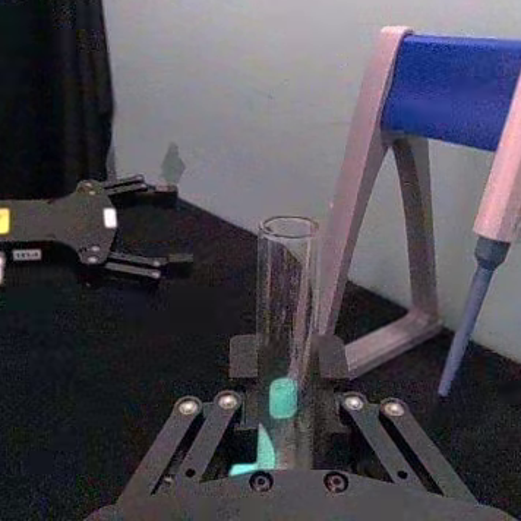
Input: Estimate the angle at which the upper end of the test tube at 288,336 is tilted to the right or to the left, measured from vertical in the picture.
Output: 1° right.
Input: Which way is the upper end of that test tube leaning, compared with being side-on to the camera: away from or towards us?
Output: Towards.
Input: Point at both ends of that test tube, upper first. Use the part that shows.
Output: 289,217 and 286,468
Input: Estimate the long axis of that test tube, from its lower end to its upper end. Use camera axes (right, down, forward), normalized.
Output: x=0.00, y=-0.96, z=-0.29
